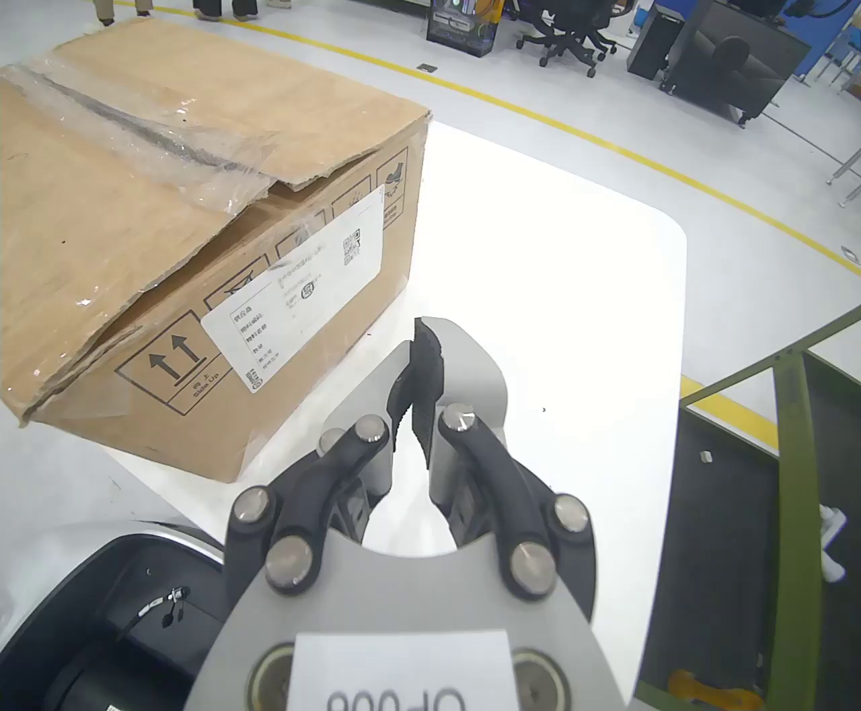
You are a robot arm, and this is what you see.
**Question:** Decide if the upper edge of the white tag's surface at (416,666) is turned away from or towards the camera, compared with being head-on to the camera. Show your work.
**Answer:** Normal (right, down, forward): x=0.04, y=-0.81, z=-0.58
Result: away from the camera

